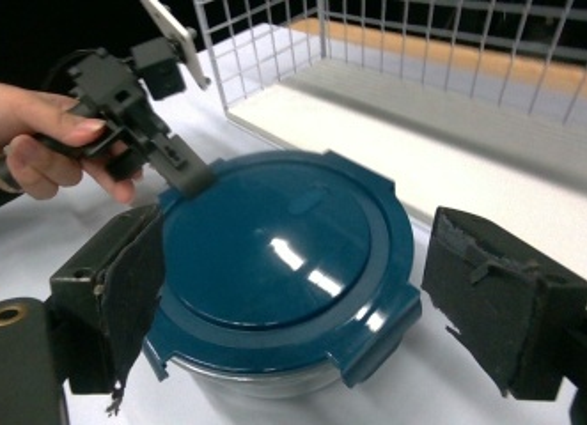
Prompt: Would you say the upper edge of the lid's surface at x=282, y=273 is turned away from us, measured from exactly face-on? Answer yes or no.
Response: yes

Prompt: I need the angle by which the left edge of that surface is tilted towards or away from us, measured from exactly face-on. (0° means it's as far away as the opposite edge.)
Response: 7 degrees away

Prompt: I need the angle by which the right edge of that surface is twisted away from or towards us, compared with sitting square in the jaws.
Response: 9 degrees towards

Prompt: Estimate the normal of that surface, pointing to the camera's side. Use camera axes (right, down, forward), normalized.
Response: x=-0.08, y=-0.71, z=-0.70

